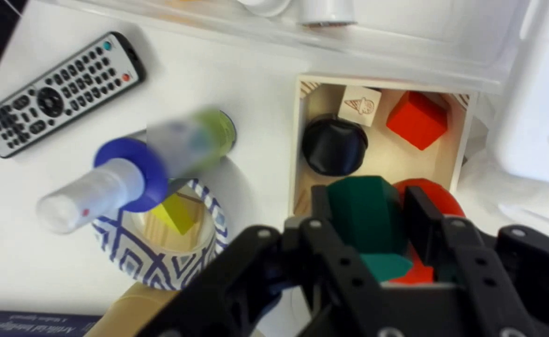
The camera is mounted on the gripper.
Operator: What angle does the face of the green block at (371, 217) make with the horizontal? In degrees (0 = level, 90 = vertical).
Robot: 54 degrees
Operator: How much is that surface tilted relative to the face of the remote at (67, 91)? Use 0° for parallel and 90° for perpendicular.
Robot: 54 degrees
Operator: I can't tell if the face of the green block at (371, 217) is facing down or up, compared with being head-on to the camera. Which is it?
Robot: up
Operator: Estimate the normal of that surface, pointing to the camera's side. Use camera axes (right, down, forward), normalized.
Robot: x=-0.06, y=-0.59, z=-0.80
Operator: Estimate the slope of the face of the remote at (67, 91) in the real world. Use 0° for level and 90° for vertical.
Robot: 1 degree
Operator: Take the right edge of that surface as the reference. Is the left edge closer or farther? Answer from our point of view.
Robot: farther
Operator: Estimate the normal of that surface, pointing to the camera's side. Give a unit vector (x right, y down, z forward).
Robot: x=-0.24, y=0.29, z=-0.93
